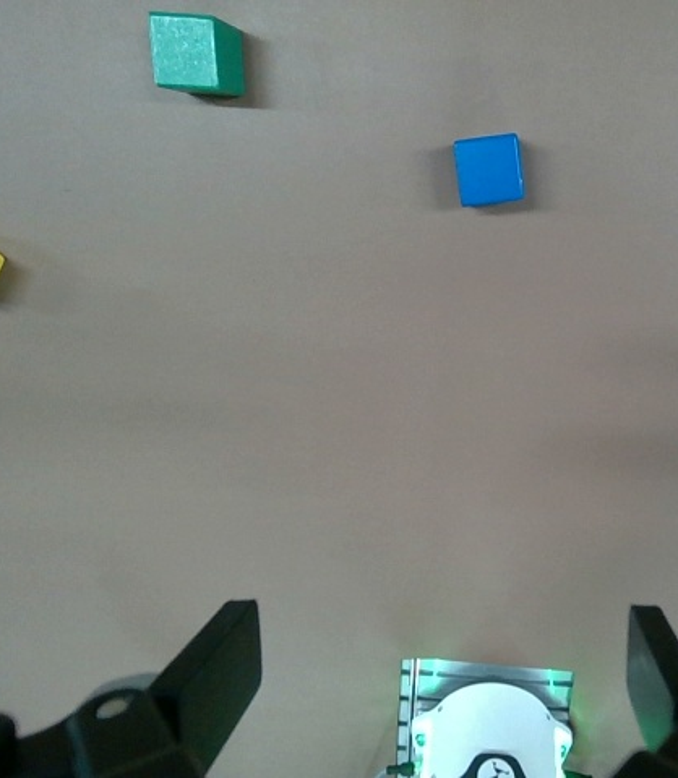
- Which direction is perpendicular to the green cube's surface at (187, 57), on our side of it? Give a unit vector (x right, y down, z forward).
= (-0.23, 0.33, -0.92)
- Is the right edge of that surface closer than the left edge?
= Yes
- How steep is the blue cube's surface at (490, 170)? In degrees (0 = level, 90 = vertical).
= 1°
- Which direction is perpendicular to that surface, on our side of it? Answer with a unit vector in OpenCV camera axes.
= (-0.26, 0.33, -0.91)
